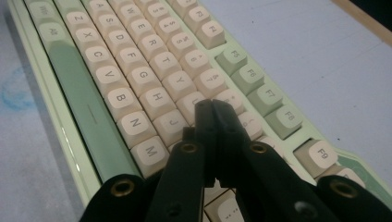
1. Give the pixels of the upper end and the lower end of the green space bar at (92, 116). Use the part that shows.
(57, 41) and (123, 183)
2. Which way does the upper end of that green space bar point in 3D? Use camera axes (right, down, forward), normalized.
x=-0.54, y=-0.77, z=0.33
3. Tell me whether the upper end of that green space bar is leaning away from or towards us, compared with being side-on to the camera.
Away.
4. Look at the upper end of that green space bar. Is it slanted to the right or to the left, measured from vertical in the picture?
Left.
